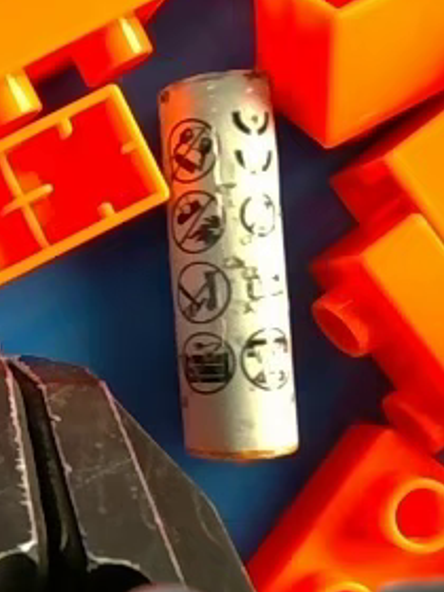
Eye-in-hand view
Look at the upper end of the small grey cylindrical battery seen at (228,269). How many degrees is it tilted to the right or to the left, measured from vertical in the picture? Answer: 4° to the left
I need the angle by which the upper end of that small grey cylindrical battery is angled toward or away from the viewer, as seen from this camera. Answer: 5° away from the viewer
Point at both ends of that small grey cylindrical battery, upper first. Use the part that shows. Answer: (213,73) and (242,460)
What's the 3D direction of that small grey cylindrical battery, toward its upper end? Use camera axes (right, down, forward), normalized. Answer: [-0.08, -1.00, 0.06]
